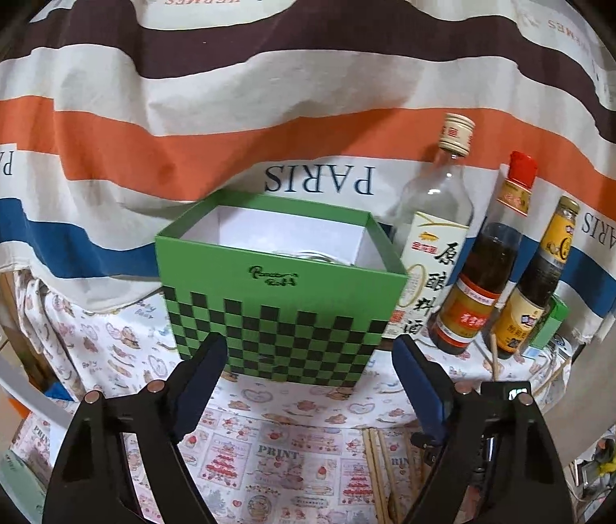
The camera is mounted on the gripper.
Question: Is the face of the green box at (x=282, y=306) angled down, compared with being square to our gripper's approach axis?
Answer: yes

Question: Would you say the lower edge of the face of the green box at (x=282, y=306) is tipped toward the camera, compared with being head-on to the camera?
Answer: no

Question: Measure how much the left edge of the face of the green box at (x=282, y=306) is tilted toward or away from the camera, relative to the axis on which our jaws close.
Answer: 2 degrees away

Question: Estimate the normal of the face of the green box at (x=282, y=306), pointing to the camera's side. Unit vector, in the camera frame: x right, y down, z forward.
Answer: [-0.03, 0.49, -0.87]

